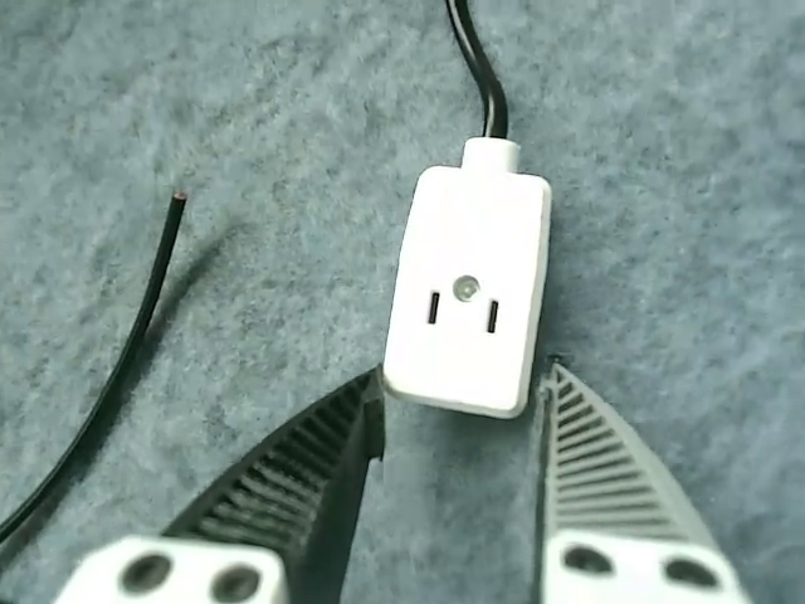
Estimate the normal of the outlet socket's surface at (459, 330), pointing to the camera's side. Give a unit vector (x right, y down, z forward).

(-0.23, -0.08, -0.97)

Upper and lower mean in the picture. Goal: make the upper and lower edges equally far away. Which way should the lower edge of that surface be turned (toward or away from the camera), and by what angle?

turn it away from the camera by 2 degrees

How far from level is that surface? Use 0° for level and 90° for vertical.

2 degrees

